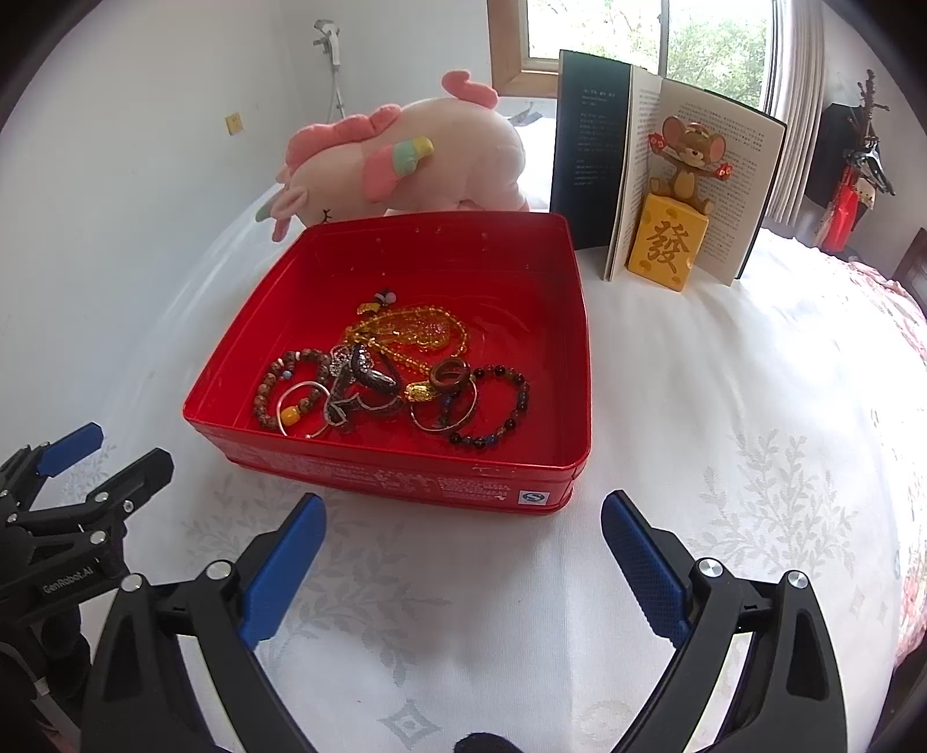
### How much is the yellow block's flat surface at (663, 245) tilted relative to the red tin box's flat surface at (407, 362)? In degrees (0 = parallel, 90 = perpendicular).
84°

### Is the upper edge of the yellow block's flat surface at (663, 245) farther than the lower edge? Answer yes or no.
No

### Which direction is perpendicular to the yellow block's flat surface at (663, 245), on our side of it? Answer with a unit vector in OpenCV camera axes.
x=-0.50, y=0.63, z=-0.59

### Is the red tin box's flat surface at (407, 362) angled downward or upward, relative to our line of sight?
Up

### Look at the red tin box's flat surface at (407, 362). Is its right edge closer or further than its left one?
Closer

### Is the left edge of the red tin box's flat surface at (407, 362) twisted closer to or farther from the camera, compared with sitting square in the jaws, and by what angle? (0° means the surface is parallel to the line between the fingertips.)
Farther by 5°

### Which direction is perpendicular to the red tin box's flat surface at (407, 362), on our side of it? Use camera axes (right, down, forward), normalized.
x=-0.07, y=-0.62, z=-0.78

